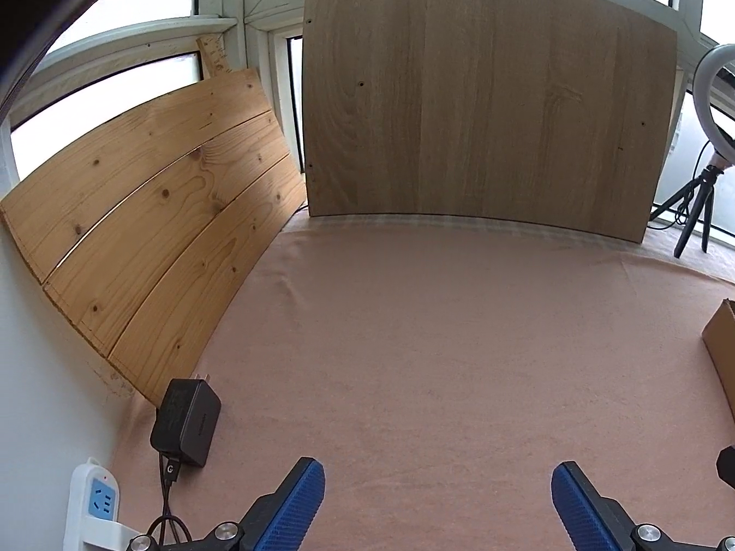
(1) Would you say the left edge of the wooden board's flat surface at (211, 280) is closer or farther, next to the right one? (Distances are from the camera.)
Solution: Closer.
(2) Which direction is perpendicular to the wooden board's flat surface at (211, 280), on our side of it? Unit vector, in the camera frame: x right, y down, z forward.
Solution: (0.92, -0.16, -0.35)
